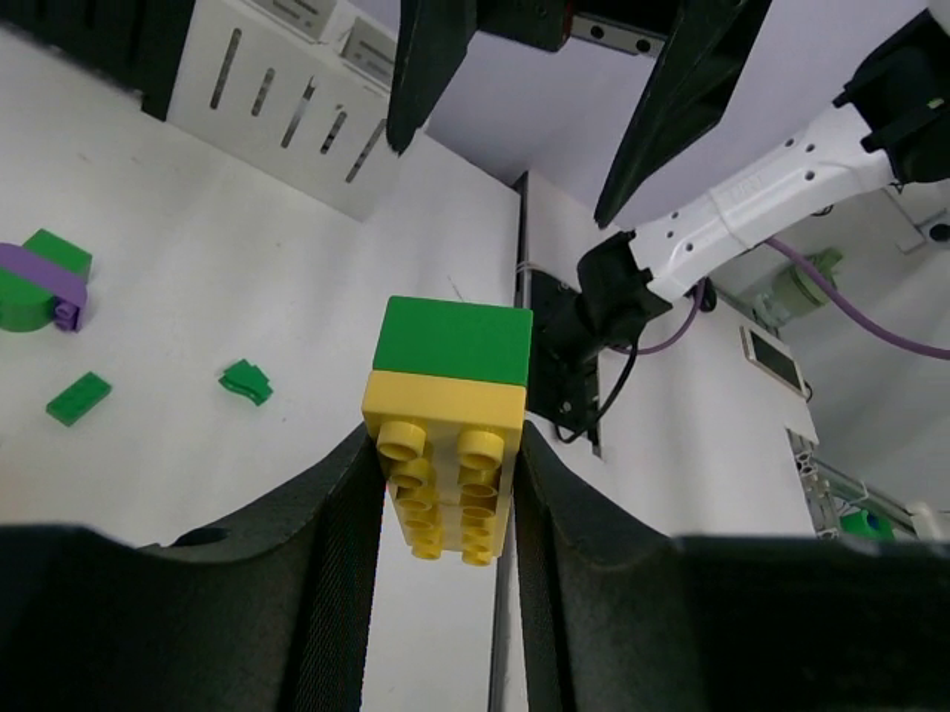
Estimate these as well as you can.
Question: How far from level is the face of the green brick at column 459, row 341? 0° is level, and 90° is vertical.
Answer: 35°

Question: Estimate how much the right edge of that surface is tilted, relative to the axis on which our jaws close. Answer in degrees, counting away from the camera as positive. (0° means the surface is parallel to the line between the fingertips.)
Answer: -1

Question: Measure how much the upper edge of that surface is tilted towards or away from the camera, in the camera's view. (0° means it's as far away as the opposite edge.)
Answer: 35° away from the camera

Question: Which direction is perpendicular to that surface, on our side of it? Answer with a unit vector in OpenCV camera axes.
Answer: (-0.01, -0.55, -0.84)

